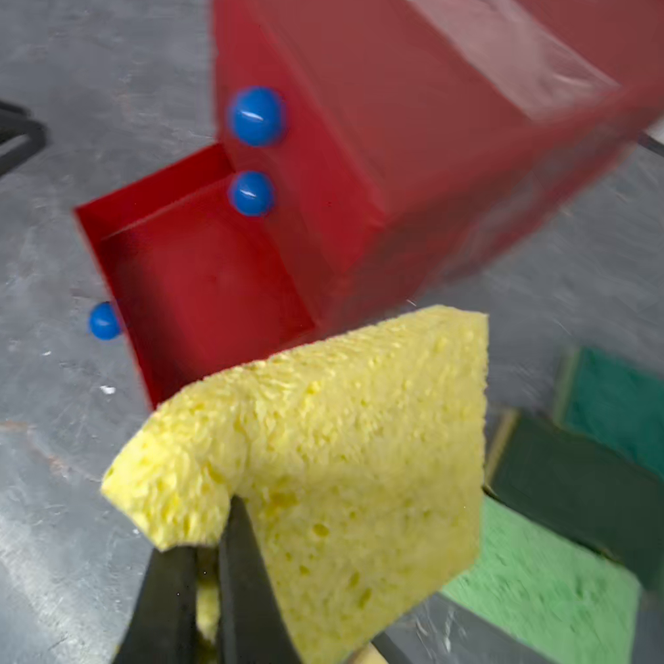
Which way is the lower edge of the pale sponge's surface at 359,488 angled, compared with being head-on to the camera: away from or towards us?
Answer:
away
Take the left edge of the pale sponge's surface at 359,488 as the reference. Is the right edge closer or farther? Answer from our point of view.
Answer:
farther
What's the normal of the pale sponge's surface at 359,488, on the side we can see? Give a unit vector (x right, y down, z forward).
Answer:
(0.67, 0.14, -0.73)
